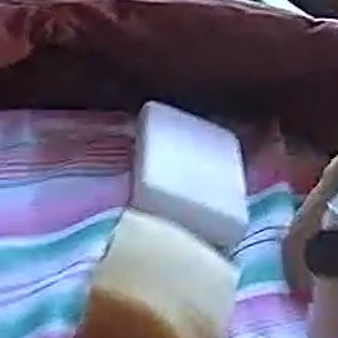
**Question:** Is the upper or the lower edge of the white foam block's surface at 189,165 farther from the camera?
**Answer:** the upper edge

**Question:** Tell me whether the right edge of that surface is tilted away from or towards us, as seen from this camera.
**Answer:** away from us

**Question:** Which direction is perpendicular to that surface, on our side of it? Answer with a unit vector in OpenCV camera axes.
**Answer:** x=0.41, y=-0.78, z=-0.47

